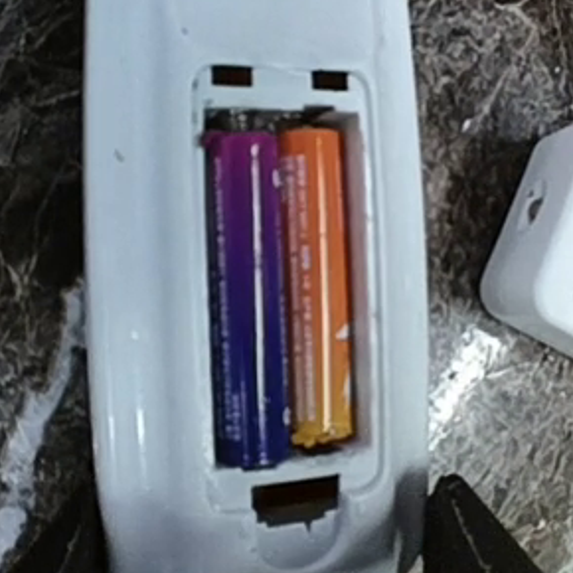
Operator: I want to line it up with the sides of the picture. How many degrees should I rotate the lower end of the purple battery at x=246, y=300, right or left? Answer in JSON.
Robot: {"turn": "left", "degrees": 2}
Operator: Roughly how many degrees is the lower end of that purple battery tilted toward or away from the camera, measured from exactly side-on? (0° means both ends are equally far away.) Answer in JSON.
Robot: {"direction": "away", "degrees": 4}
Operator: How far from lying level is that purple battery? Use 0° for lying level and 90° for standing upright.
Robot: 1°.
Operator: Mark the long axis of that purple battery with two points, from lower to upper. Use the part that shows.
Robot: x=253, y=467 and x=240, y=132
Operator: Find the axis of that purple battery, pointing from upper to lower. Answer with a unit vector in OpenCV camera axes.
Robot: (0.04, 1.00, 0.05)
